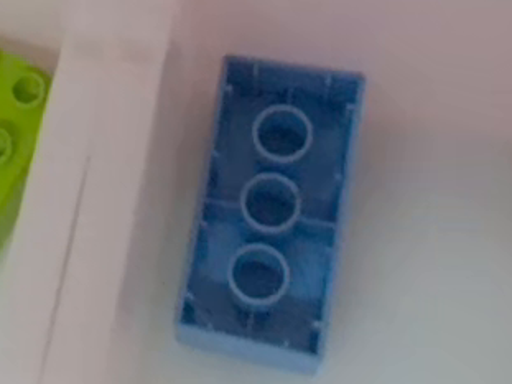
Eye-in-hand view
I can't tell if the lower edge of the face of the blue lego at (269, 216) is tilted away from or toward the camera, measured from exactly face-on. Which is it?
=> toward the camera
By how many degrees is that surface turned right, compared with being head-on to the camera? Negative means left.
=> 3
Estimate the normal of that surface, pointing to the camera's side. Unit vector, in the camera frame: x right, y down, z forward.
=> (0.04, -0.30, -0.95)
